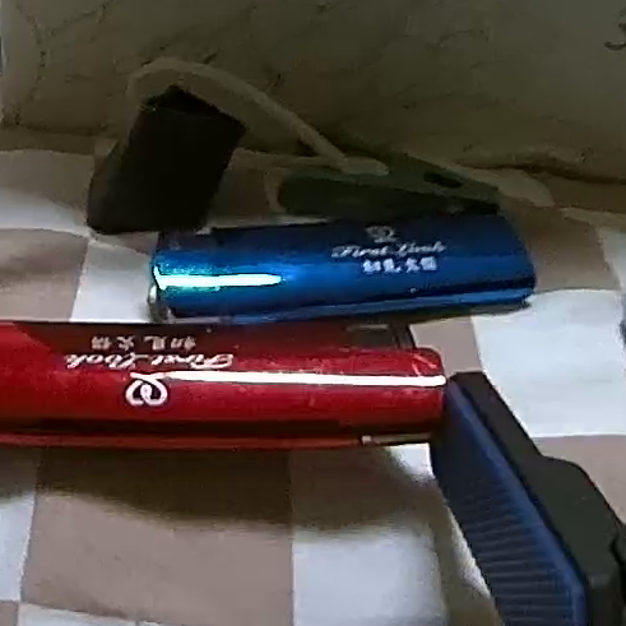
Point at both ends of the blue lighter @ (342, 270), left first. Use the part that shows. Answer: (150, 279) and (533, 257)
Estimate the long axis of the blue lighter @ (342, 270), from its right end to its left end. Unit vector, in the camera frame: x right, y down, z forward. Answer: x=-0.94, y=0.06, z=-0.32
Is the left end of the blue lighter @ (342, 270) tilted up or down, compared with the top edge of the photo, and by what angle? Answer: 3 degrees down
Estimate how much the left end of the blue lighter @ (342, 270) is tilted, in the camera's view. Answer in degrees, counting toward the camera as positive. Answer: 22
